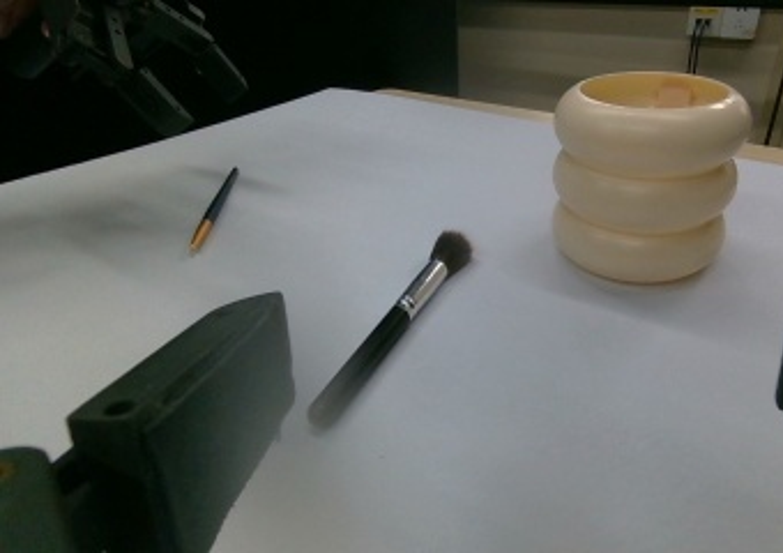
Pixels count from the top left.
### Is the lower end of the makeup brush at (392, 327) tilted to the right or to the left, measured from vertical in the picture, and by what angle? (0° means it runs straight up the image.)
To the left by 39°.

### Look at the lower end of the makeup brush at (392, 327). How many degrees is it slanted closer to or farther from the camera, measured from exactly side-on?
Closer to the camera by 38°.

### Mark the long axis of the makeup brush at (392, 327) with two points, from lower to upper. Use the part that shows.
(313, 424) and (464, 237)

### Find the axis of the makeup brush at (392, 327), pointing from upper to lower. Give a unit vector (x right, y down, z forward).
(-0.51, 0.57, -0.65)

